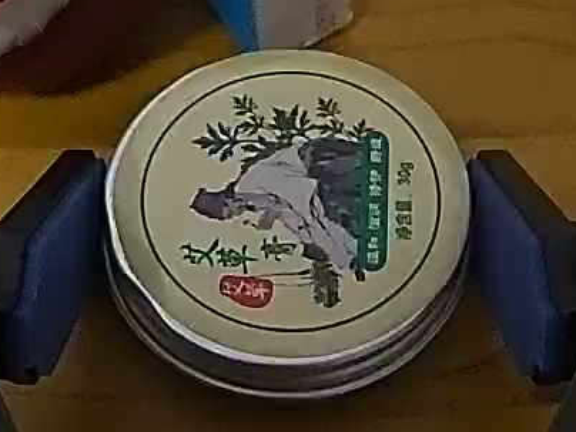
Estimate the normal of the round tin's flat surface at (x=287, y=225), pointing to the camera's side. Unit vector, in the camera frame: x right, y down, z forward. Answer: [-0.01, -0.45, -0.89]
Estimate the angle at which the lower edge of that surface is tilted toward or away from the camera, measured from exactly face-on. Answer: 26° toward
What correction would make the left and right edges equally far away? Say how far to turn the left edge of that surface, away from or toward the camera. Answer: Turn it 1° toward the camera
